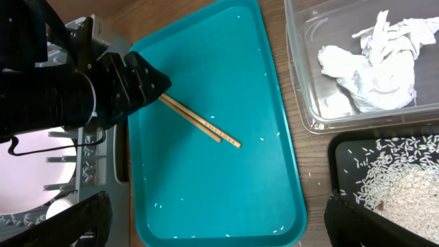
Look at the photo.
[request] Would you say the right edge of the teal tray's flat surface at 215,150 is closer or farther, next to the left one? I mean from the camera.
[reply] Closer.
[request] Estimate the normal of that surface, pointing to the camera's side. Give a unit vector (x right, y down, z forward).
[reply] [-0.42, -0.13, -0.90]
